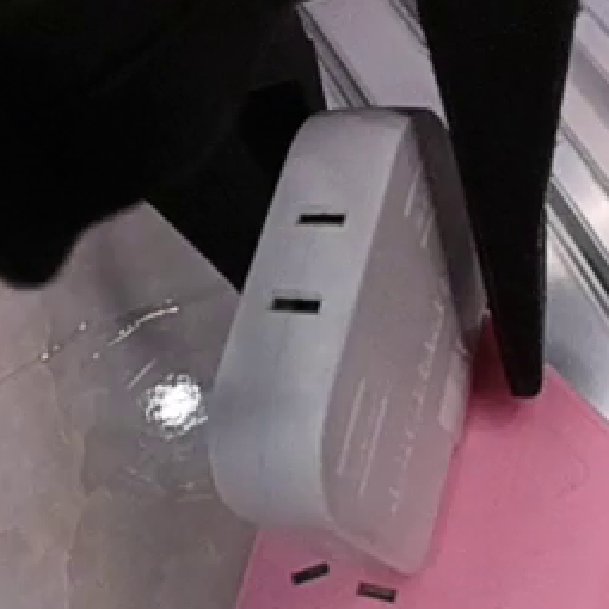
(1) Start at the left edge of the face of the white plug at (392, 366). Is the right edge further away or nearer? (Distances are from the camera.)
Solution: further away
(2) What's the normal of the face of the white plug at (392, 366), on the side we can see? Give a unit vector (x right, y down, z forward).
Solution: (0.87, 0.04, -0.50)
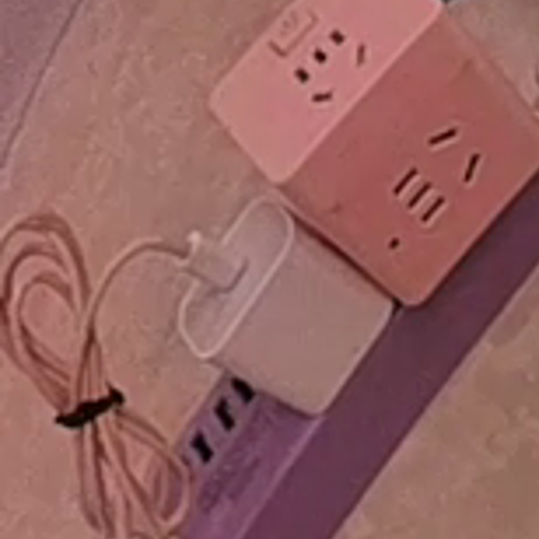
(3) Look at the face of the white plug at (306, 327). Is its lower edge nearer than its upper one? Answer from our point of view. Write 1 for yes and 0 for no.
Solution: 0
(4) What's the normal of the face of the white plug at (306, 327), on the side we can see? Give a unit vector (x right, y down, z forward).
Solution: (0.35, 0.45, -0.82)
